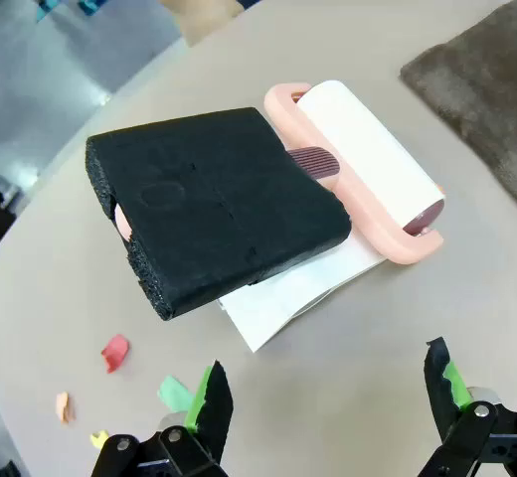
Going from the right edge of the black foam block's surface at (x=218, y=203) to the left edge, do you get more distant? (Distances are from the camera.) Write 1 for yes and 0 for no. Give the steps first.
Normal (right, down, forward): x=0.29, y=-0.52, z=-0.81
Result: 0

